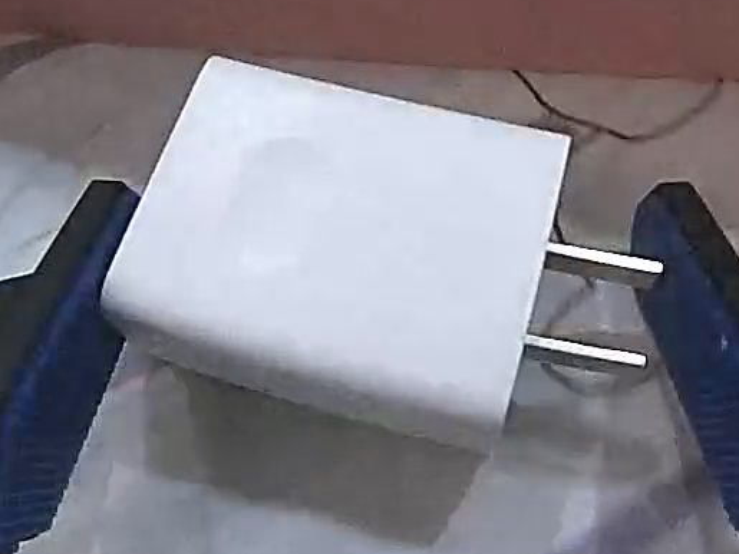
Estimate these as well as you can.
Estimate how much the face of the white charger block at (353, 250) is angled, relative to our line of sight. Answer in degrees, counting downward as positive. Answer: -20
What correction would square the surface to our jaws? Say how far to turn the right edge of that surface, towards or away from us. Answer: turn it away from us by 4 degrees
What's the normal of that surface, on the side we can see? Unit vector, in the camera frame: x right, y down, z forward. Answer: x=-0.07, y=-0.32, z=-0.95
